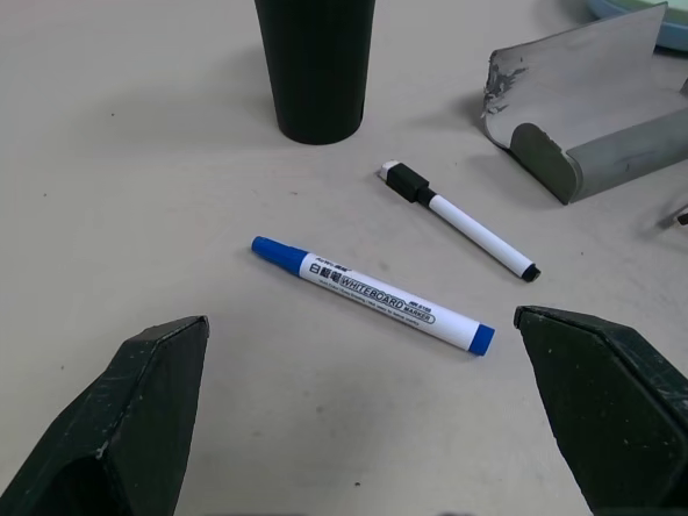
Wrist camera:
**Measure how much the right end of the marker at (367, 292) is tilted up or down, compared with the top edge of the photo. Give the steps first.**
Ends: right (489, 344); left (252, 242)
Result: 23 degrees down

